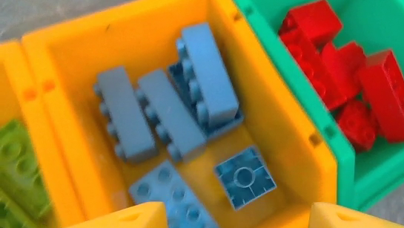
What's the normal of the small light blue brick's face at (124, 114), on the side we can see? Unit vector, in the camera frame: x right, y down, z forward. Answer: [0.02, -0.32, -0.95]
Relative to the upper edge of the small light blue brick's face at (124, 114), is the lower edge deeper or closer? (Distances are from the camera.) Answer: closer
